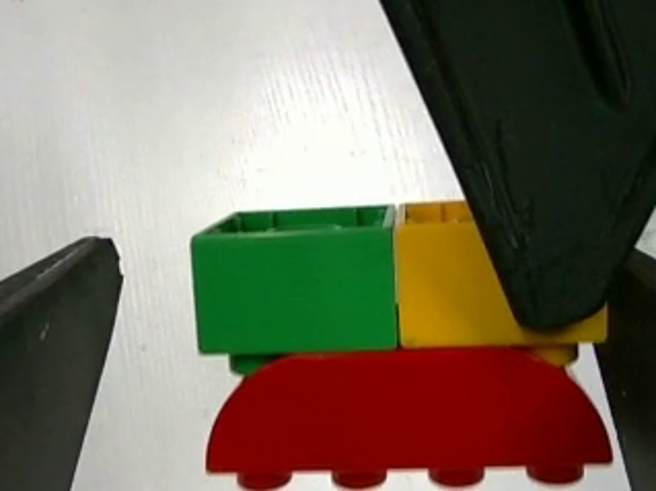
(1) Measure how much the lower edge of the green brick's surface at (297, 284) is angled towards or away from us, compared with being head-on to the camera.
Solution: away by 9 degrees
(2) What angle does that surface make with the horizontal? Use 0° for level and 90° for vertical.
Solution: 30 degrees
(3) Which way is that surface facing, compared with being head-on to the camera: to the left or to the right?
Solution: left
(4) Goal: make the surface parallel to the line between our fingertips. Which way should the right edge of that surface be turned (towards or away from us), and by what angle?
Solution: turn it away from us by 5 degrees
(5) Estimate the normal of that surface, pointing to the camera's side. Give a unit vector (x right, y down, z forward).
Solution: x=-0.13, y=0.11, z=-0.99
